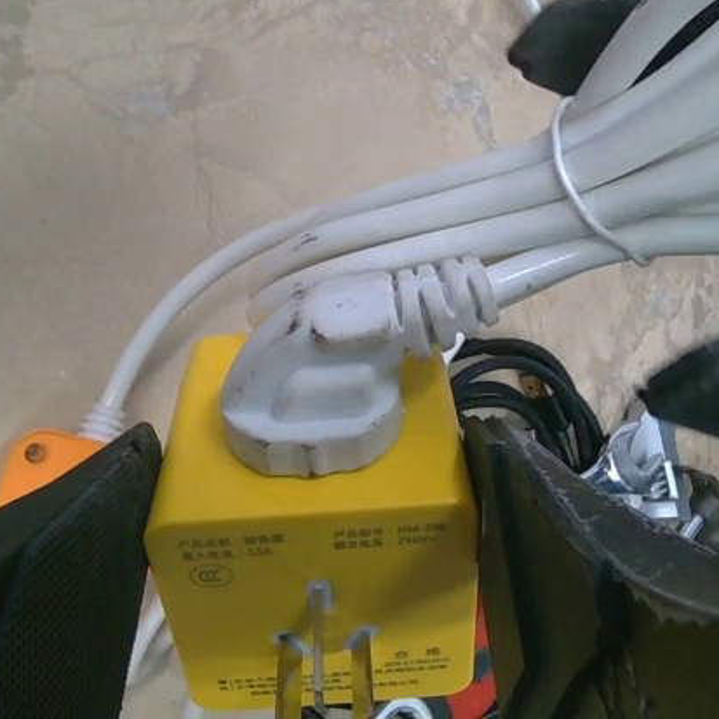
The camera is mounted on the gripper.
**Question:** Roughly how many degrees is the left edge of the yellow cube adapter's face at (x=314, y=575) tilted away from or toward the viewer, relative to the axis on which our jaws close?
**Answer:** toward by 4°

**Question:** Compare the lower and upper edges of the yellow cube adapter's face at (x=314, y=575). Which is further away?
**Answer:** lower

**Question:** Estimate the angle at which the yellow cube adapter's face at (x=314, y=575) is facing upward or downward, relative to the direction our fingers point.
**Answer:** up by 19°

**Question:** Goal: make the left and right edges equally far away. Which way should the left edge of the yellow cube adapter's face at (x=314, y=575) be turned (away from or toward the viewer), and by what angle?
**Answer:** turn it away from the viewer by 3°

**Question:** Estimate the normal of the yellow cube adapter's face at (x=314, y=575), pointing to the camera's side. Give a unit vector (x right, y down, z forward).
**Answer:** [0.07, 0.54, -0.84]

